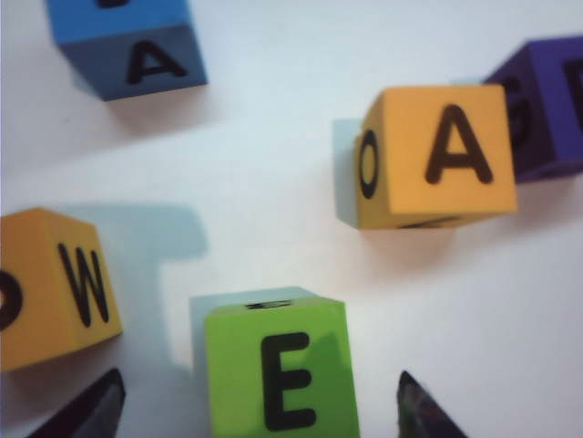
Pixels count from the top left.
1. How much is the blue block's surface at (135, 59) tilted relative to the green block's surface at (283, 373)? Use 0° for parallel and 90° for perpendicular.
90°.
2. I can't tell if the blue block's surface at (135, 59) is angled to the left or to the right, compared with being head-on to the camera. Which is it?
Right.
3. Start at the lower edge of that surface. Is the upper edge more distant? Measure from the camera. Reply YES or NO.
NO
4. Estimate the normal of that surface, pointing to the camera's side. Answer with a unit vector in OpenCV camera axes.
[0.24, 0.96, -0.12]
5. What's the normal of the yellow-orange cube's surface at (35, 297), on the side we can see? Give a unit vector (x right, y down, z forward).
[0.10, -0.15, -0.98]
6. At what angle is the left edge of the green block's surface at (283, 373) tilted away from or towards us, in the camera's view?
6° towards.
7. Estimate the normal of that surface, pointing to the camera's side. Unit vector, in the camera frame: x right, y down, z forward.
[0.12, -0.15, -0.98]
